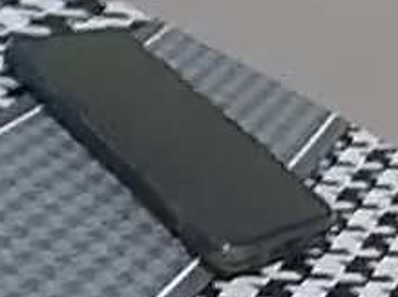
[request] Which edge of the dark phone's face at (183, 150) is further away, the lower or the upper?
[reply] The upper edge
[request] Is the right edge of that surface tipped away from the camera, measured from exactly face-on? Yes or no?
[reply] Yes
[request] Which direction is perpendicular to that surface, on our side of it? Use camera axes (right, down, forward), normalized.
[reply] [0.32, -0.82, -0.48]
